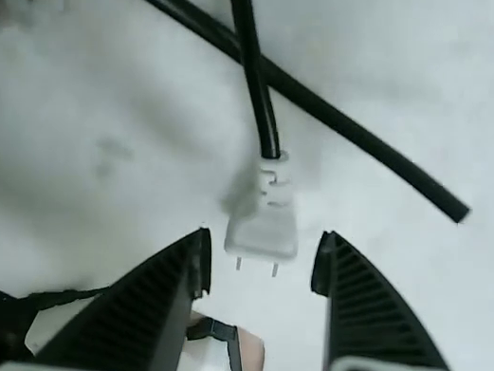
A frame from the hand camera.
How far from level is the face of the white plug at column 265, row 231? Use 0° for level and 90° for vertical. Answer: 53°.
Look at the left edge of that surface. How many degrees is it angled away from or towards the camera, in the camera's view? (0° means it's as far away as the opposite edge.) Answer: Towards by 3°.
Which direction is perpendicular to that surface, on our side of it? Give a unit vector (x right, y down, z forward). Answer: (0.01, -0.18, -0.98)
